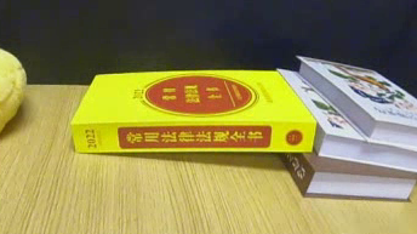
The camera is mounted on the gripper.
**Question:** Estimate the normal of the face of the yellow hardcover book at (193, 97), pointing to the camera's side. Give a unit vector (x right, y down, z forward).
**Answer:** (0.01, -0.89, -0.46)

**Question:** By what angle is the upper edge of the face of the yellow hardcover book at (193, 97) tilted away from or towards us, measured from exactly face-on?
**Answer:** away by 66°

